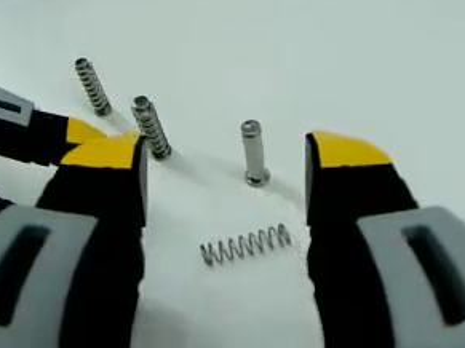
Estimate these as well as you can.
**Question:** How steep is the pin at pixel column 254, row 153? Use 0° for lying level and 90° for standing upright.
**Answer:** 90°

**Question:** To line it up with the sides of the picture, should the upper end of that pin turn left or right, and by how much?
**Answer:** turn it 7° right

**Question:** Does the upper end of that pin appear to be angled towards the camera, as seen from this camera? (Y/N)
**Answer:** Y

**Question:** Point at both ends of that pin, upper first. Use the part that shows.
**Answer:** column 250, row 120 and column 258, row 186

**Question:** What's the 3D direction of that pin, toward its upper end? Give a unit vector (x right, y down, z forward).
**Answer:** x=-0.11, y=-0.53, z=-0.84

